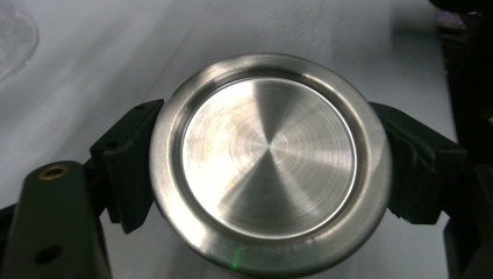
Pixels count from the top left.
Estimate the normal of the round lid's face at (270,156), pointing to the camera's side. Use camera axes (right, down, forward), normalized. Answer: x=0.00, y=-0.36, z=-0.93
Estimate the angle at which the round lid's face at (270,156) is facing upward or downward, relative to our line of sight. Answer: Up by 17 deg
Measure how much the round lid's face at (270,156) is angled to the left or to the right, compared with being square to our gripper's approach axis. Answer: 0 deg
